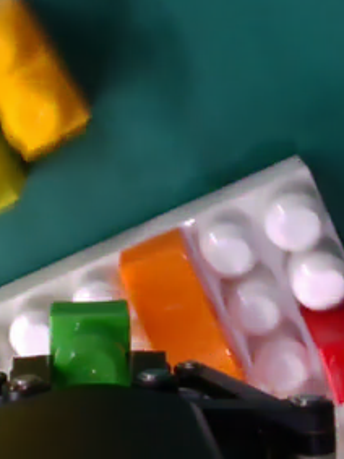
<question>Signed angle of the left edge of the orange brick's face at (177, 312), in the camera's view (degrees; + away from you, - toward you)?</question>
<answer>3</answer>
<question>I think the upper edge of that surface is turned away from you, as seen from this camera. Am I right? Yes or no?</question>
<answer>No</answer>
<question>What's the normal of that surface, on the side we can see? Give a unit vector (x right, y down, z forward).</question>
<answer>(-0.05, 0.25, -0.97)</answer>
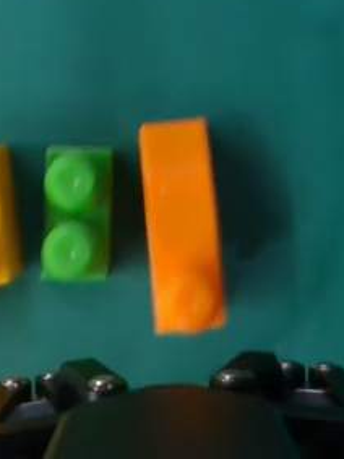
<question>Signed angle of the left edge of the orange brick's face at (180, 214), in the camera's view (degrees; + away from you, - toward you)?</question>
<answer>-5</answer>
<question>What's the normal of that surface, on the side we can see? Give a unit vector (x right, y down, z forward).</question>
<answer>(0.08, -0.12, -0.99)</answer>
